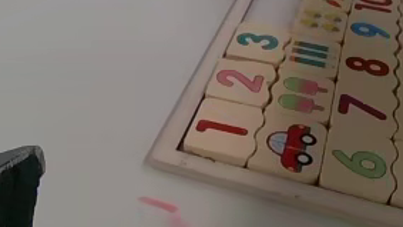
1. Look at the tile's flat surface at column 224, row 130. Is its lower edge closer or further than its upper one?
closer
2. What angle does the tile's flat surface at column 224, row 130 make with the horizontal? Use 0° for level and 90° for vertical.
3 degrees
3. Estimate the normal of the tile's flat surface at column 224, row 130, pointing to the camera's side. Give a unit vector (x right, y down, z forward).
[0.06, -0.80, -0.60]
